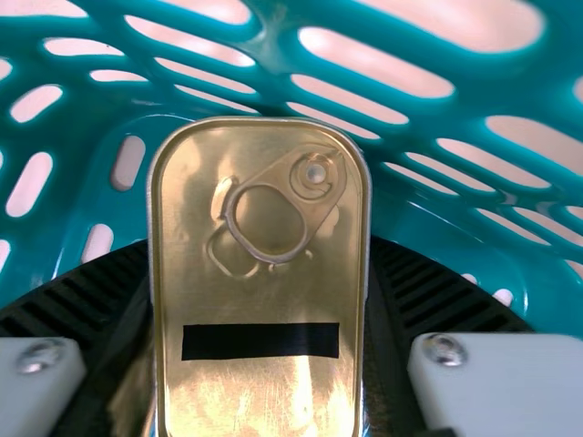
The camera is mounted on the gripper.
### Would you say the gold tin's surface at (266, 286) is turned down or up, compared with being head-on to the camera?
Down

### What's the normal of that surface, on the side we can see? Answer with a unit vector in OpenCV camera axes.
[0.07, 0.08, -0.99]

